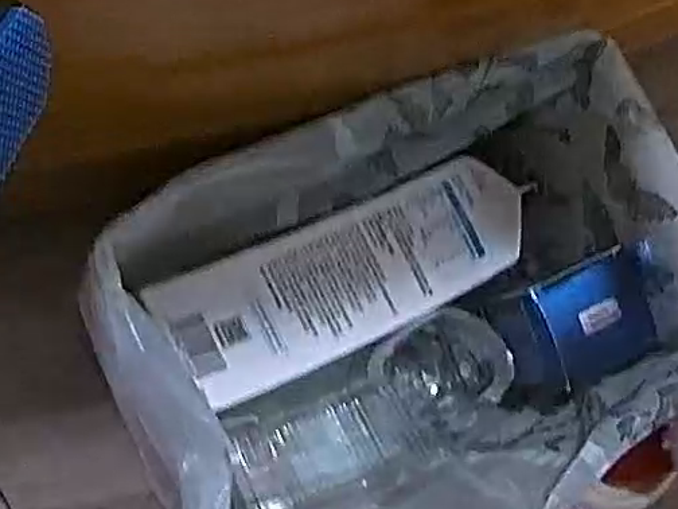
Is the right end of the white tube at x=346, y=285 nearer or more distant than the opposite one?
More distant
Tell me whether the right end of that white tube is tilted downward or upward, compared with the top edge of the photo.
Upward
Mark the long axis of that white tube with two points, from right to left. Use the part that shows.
x=520, y=192 and x=166, y=362
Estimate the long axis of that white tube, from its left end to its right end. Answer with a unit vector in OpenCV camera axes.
(0.84, -0.42, 0.35)
